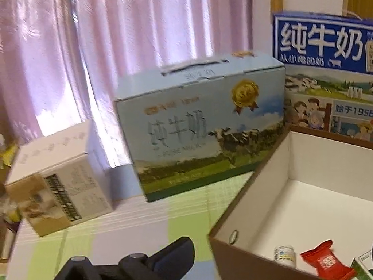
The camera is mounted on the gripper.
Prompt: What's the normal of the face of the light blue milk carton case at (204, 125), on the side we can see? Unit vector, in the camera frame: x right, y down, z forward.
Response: x=0.18, y=0.49, z=-0.85

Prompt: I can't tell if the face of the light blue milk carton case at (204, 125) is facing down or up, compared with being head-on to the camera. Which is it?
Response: Down.

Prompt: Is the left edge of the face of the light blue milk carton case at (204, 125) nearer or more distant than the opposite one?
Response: Nearer.

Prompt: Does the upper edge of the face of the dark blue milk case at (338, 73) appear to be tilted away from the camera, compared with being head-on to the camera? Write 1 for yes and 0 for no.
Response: 0

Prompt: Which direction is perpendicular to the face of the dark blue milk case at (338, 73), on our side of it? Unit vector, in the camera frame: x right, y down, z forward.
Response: x=-0.48, y=0.52, z=-0.71

